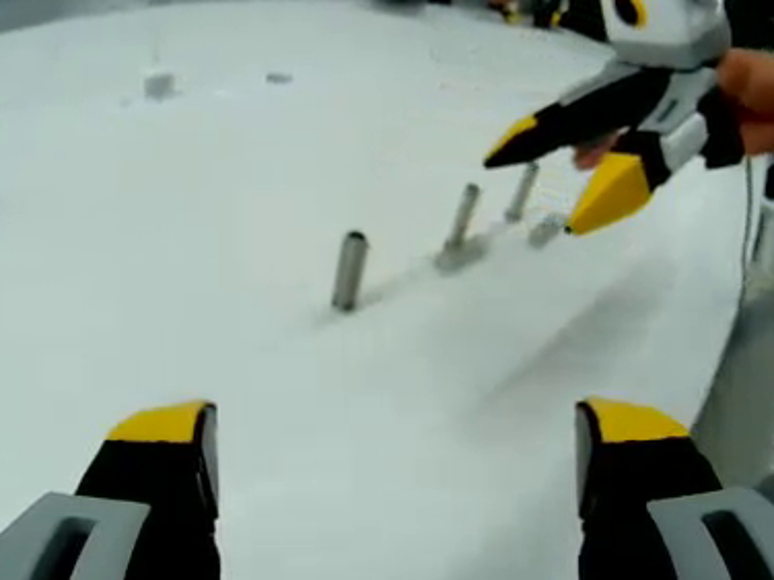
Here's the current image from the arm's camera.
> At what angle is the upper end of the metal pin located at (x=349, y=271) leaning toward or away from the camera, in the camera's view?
43° toward
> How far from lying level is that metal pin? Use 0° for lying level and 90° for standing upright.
88°
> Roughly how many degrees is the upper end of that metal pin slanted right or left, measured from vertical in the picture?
12° right
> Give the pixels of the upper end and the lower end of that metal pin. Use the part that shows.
(x=358, y=231) and (x=341, y=311)
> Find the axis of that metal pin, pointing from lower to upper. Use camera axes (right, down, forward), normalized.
x=0.20, y=-0.69, z=-0.69
